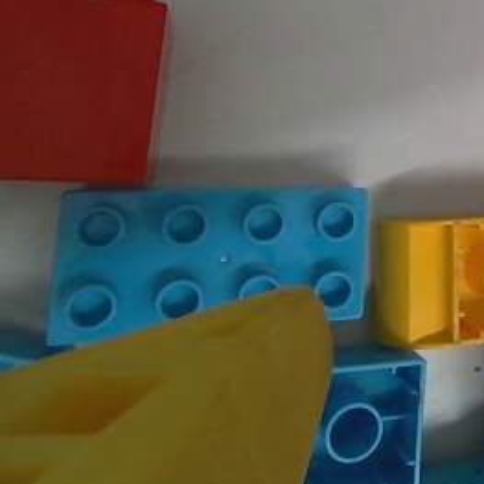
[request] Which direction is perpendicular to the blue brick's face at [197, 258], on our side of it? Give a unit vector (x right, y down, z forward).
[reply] [0.05, 0.08, -1.00]
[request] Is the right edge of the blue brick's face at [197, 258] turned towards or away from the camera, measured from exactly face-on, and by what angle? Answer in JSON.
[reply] {"direction": "none", "degrees": 0}
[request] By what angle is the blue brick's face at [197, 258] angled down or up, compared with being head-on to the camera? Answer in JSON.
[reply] {"direction": "down", "degrees": 6}
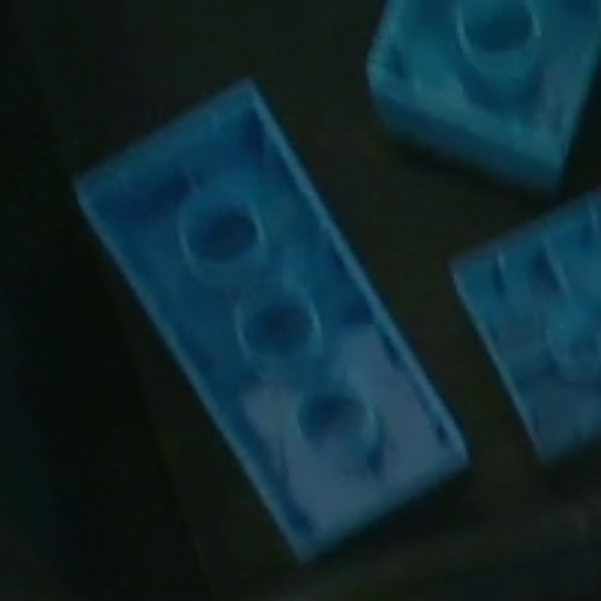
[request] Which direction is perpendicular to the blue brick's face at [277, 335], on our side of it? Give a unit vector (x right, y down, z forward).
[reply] [-0.19, -0.27, -0.94]
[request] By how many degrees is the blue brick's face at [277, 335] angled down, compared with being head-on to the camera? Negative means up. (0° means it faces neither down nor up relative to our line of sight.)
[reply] -14
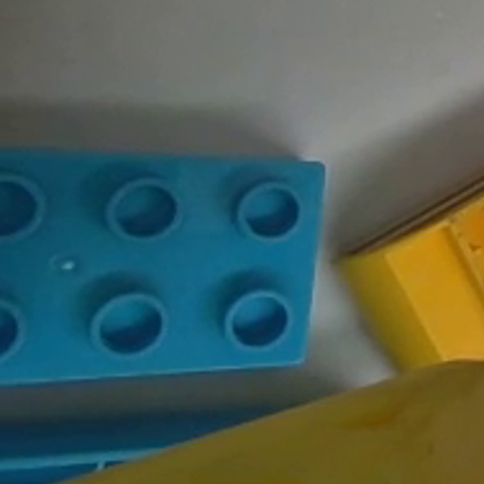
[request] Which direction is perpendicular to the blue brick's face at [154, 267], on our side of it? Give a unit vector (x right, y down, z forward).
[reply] [0.16, 0.05, -0.99]
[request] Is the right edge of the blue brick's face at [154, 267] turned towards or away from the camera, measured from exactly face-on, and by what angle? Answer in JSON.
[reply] {"direction": "away", "degrees": 6}
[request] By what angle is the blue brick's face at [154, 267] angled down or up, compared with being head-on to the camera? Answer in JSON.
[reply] {"direction": "down", "degrees": 4}
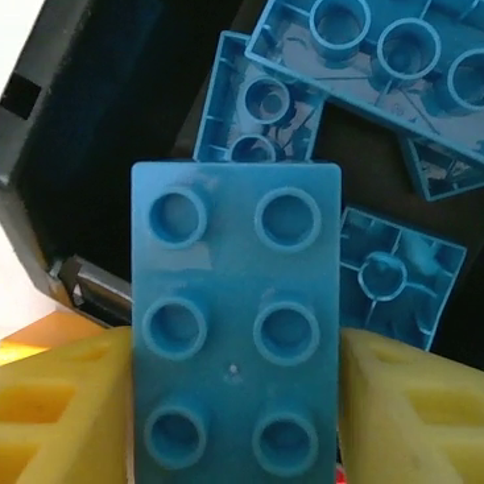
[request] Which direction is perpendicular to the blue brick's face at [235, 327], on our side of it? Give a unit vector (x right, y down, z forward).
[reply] [-0.03, 0.16, -0.99]
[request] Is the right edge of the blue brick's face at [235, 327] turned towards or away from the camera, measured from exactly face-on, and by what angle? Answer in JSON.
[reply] {"direction": "towards", "degrees": 3}
